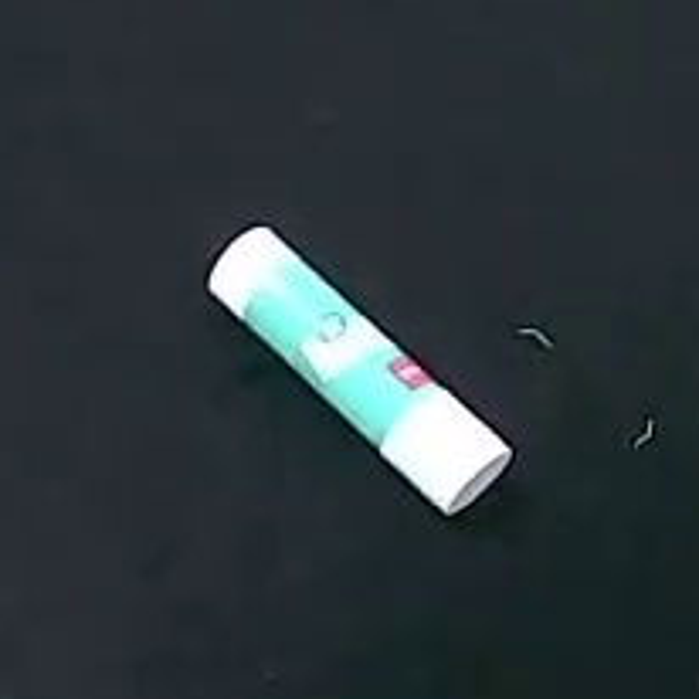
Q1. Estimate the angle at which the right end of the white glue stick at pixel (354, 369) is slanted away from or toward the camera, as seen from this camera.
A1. Toward by 13°.

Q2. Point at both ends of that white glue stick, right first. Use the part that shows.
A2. (483, 491) and (227, 249)

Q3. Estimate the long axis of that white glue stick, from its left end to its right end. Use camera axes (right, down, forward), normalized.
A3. (0.71, 0.67, -0.23)

